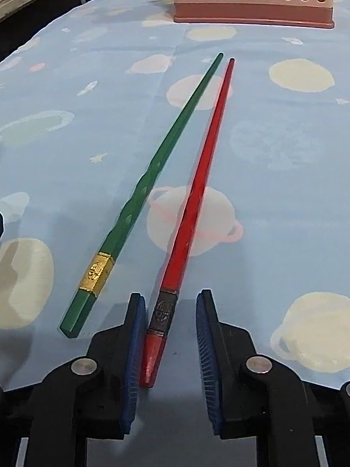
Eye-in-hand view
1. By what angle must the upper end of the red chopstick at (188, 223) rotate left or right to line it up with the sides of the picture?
turn it left by 15 degrees
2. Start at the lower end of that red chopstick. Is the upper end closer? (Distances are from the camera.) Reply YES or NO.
NO
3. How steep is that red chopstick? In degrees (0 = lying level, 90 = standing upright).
0 degrees
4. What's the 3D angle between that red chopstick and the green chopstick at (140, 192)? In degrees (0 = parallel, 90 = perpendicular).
6 degrees
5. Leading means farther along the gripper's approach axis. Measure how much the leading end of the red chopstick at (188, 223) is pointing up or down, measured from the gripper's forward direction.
up by 41 degrees
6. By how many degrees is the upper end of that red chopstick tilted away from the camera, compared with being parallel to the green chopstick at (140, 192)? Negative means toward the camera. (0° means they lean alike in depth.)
2
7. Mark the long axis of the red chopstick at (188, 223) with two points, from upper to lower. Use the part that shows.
(231, 58) and (142, 387)
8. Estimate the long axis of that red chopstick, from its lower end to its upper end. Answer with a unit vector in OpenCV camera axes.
[0.24, -0.81, 0.53]
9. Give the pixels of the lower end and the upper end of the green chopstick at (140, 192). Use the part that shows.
(66, 336) and (221, 53)
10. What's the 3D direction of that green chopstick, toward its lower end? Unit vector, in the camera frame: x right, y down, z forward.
[-0.34, 0.79, -0.50]
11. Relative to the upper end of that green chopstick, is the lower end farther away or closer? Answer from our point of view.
closer
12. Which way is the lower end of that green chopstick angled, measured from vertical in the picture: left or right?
left
